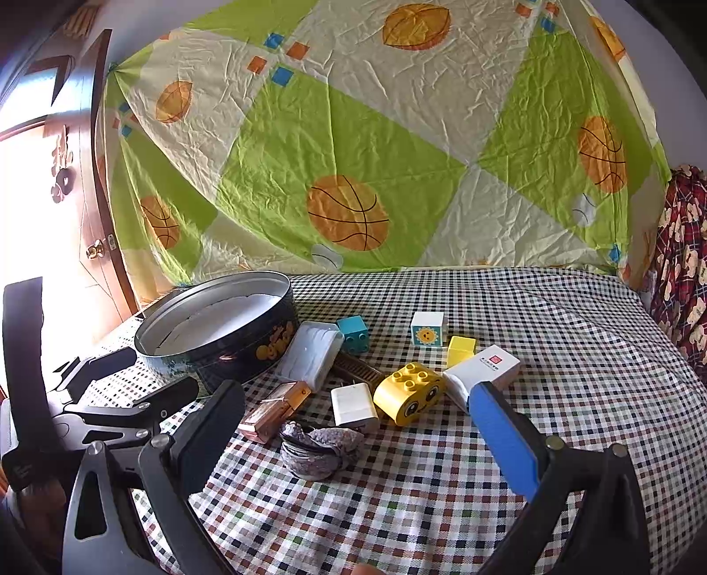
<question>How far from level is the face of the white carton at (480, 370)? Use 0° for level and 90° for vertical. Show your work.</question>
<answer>Normal (right, down, forward): (-0.12, -0.91, -0.39)
Up: (-0.13, -0.91, -0.40)
Result: 1°</answer>
